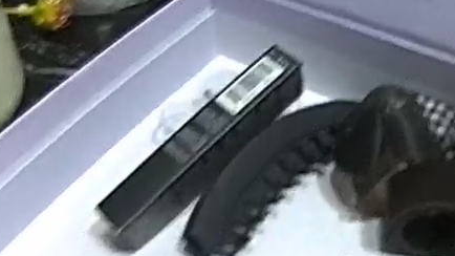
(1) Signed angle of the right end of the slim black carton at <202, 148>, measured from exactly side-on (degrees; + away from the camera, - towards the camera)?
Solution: 12
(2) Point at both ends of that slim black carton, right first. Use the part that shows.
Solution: <296, 59> and <109, 239>
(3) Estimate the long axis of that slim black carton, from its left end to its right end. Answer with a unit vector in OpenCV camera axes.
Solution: (0.70, -0.67, 0.25)
